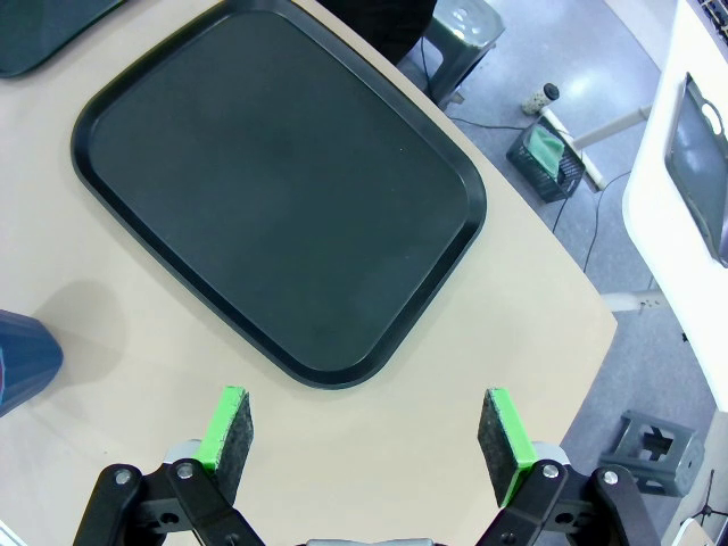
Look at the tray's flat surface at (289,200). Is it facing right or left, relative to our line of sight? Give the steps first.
Normal (right, down, forward): x=0.32, y=-0.12, z=-0.94
Result: Right.

